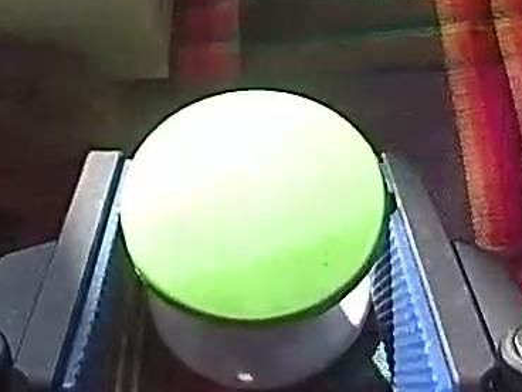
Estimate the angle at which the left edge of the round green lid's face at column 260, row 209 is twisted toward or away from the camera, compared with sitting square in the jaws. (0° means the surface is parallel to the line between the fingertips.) 4 degrees away from the camera
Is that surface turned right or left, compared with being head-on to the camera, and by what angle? 3 degrees left
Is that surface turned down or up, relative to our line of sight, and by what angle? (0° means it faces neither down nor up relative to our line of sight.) 27 degrees up
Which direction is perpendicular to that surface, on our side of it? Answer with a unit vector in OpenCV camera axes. x=-0.04, y=-0.47, z=-0.88
